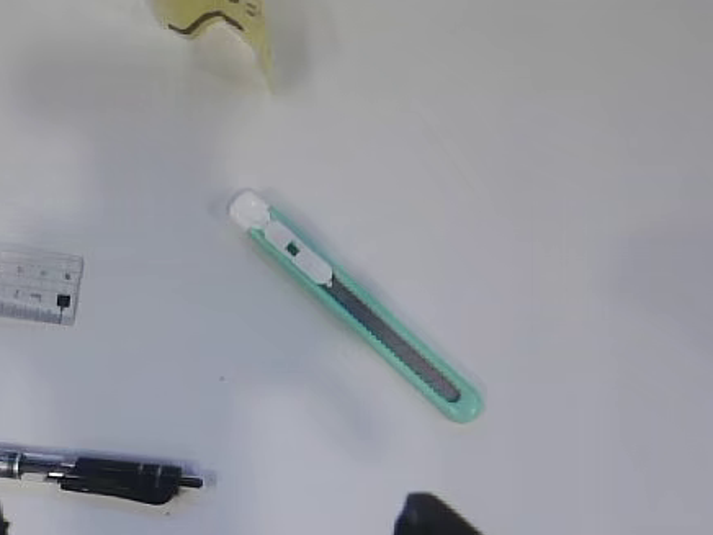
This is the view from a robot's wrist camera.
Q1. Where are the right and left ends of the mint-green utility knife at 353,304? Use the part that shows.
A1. 476,416 and 236,197

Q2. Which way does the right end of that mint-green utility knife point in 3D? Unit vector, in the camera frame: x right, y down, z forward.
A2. [0.73, 0.68, -0.02]

